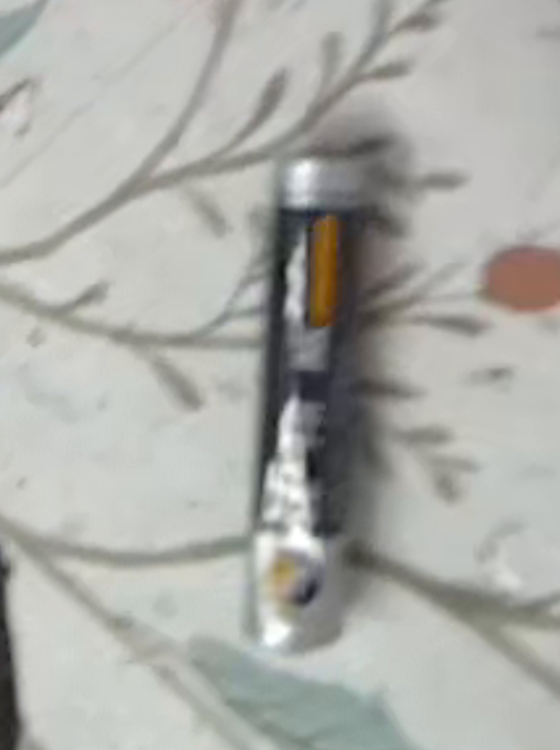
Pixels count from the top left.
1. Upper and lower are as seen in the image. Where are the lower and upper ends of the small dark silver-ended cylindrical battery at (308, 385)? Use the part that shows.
(288, 652) and (327, 141)
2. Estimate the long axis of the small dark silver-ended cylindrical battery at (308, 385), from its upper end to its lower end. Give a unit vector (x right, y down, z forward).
(-0.08, 0.95, 0.30)
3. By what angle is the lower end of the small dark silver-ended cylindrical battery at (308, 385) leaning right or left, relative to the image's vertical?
Left by 4 degrees
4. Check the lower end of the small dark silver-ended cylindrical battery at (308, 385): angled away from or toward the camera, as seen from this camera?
Away
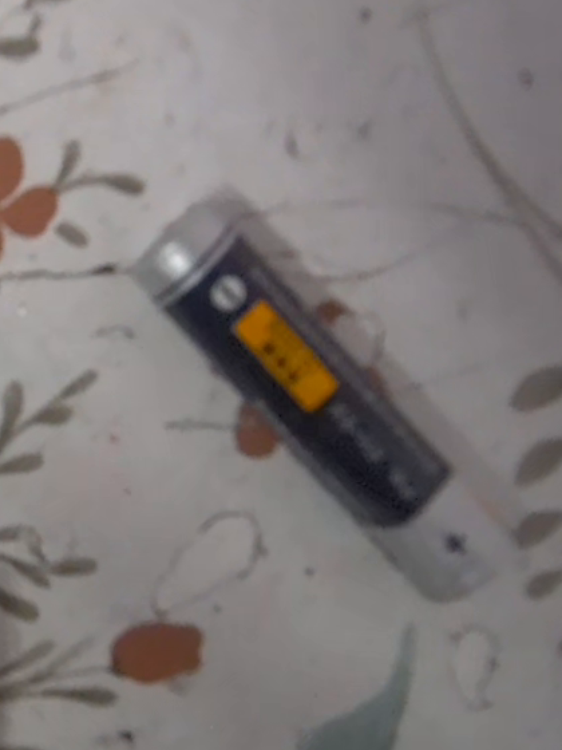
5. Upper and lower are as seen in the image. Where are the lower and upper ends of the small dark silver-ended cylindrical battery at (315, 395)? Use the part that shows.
(478, 586) and (169, 226)
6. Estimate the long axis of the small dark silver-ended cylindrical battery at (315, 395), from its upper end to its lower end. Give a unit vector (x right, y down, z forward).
(0.61, 0.72, 0.32)
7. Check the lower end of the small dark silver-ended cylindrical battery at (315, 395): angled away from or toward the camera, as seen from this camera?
Away
